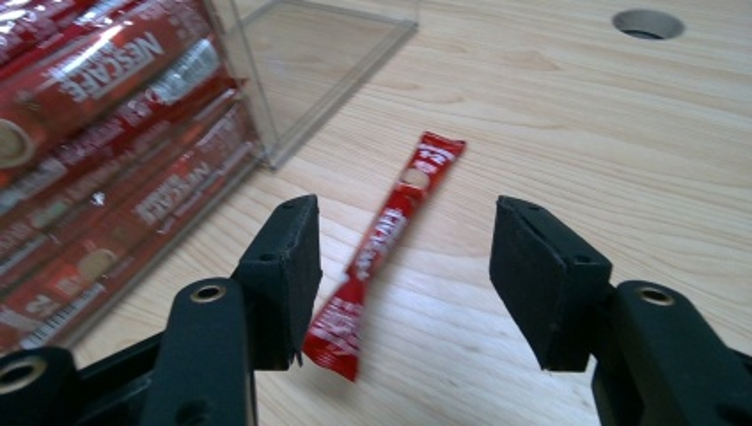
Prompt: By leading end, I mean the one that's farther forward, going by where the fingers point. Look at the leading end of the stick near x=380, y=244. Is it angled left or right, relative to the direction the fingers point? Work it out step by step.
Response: Ends: upper x=446, y=132; lower x=311, y=360
Axis, lower to upper (right, down, forward): (0.43, -0.66, 0.61)
Fingers: (-0.01, -0.31, 0.95)
Result: right

